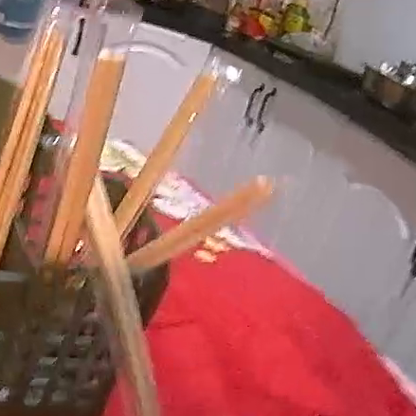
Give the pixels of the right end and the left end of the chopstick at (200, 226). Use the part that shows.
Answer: (271, 183) and (128, 269)
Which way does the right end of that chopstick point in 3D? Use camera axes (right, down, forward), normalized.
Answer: [0.80, -0.48, -0.36]
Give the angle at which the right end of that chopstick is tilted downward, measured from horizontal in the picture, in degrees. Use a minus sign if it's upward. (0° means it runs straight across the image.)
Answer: -31
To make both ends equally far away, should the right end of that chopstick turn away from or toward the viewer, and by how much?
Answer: turn it 23 degrees away from the viewer
